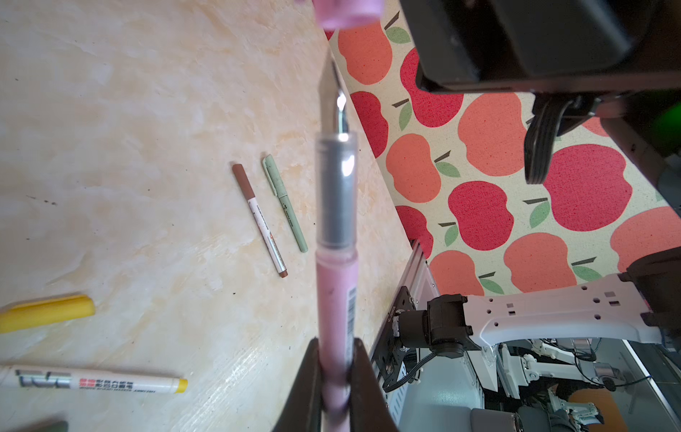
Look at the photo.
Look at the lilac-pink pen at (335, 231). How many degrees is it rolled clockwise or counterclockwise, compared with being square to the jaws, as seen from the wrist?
1° counterclockwise

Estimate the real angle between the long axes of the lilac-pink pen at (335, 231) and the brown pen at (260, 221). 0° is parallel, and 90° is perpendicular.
25°

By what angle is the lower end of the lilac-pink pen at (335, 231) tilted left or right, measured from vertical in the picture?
1° right

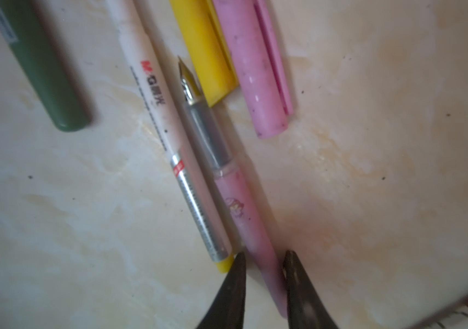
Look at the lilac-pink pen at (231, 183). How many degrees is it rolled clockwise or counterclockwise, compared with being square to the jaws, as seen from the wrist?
22° counterclockwise

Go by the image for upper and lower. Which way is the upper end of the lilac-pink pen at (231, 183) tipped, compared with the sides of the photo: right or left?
left

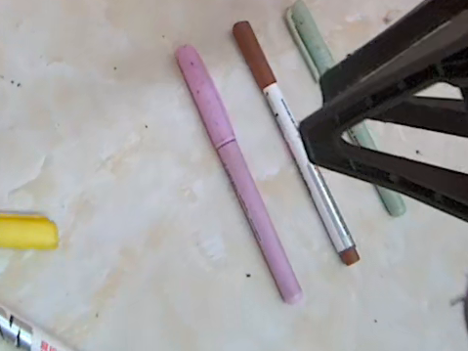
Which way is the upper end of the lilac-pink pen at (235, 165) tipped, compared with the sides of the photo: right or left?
left

